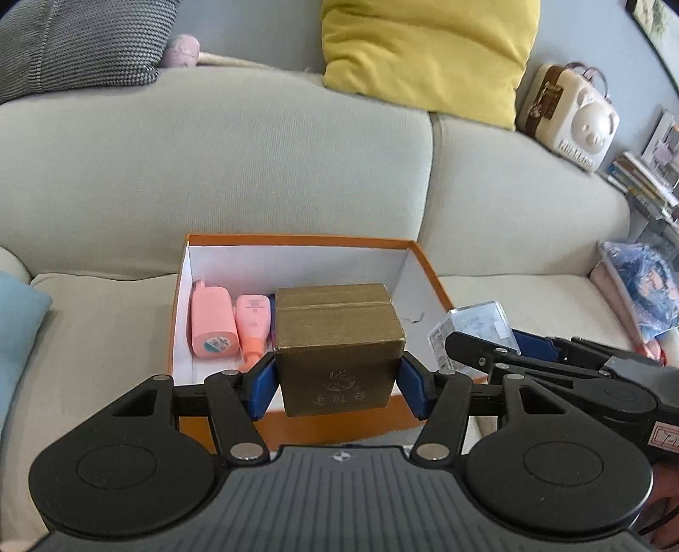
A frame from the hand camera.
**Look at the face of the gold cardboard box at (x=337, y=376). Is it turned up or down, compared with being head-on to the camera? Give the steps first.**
Normal (right, down, forward): [0.13, 0.48, -0.87]
Result: down

